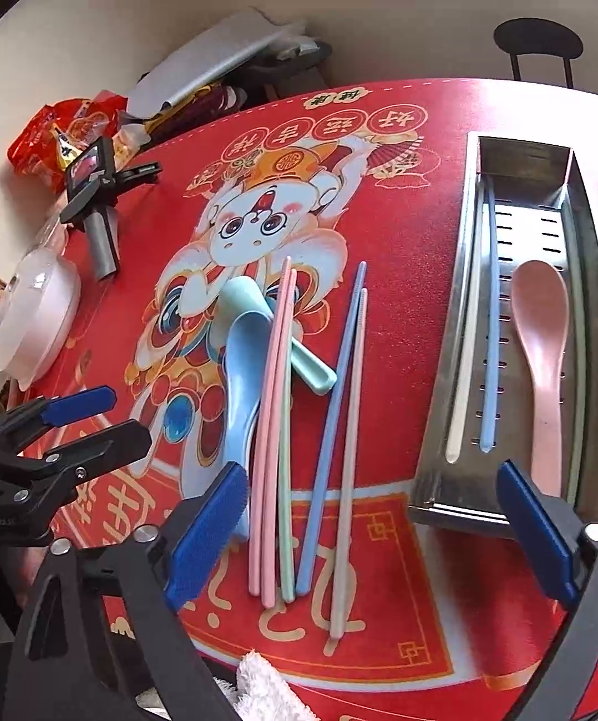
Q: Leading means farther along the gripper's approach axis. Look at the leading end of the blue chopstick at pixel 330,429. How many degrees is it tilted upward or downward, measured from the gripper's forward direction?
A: 56 degrees up
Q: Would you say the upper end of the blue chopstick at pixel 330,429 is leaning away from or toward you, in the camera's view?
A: Away
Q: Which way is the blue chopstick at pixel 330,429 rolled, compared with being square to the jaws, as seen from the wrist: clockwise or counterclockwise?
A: CW
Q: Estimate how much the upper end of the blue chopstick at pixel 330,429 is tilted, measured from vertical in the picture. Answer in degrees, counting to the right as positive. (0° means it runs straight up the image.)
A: 10
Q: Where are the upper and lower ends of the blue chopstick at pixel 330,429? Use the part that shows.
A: 363,261 and 302,596
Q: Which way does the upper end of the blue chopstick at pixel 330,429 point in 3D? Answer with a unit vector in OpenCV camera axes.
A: x=0.22, y=-0.93, z=0.31
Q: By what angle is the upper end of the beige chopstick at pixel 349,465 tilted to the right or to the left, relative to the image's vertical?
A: 5 degrees right
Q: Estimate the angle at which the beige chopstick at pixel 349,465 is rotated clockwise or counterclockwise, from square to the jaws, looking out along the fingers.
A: 5 degrees CW
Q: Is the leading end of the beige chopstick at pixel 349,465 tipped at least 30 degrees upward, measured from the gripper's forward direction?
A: Yes
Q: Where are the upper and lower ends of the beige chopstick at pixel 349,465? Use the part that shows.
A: 364,288 and 336,639
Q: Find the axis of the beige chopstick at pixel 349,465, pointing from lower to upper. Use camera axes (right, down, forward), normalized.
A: x=0.14, y=-0.92, z=0.35
